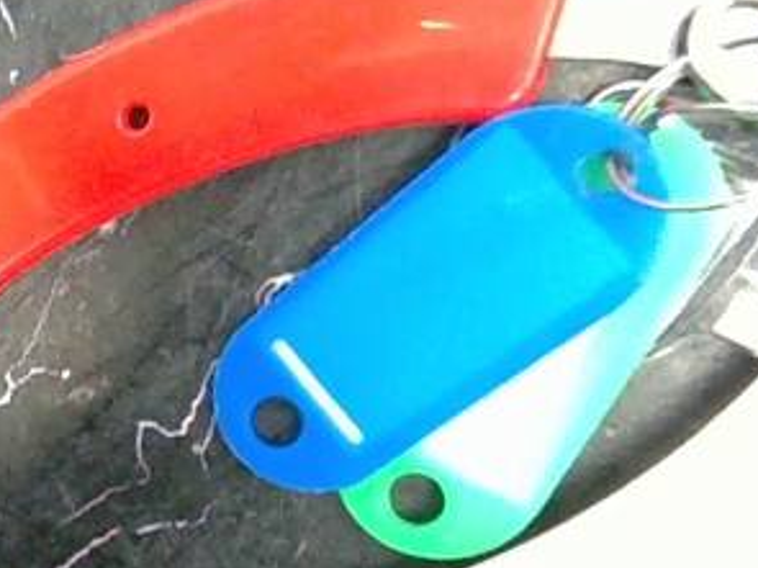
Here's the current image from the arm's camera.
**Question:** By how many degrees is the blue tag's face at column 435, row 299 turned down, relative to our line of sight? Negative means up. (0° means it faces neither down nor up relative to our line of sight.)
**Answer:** 2

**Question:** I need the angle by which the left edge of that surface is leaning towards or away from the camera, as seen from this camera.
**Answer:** away by 2 degrees

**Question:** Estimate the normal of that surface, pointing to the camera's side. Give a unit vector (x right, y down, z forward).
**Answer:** x=-0.08, y=0.02, z=-1.00

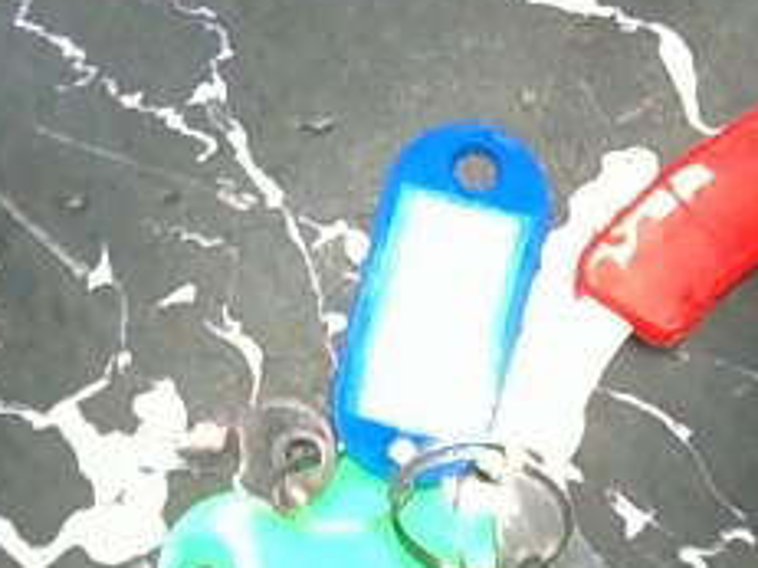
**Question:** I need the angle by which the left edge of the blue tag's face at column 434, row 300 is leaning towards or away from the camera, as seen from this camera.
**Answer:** towards by 2 degrees

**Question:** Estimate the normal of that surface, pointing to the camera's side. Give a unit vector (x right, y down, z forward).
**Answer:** x=-0.01, y=-0.26, z=-0.97

